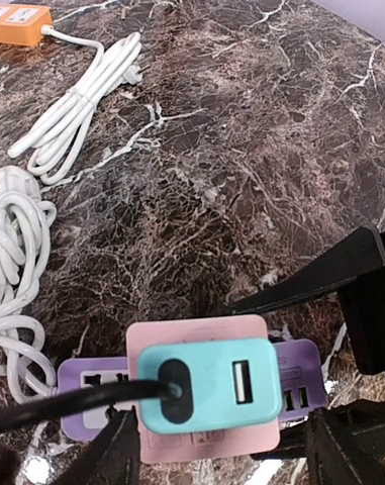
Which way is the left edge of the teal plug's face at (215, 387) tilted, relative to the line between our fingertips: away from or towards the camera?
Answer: towards the camera
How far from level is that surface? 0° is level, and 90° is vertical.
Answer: 2°
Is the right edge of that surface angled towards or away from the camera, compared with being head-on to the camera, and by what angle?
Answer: 9° away from the camera
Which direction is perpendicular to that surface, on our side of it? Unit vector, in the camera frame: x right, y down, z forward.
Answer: x=0.09, y=-0.38, z=-0.92
